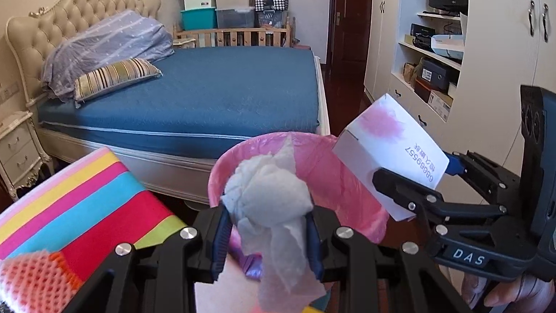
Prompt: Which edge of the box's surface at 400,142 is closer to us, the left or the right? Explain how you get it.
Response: Normal (right, down, forward): x=0.09, y=-0.42, z=-0.90
Result: left

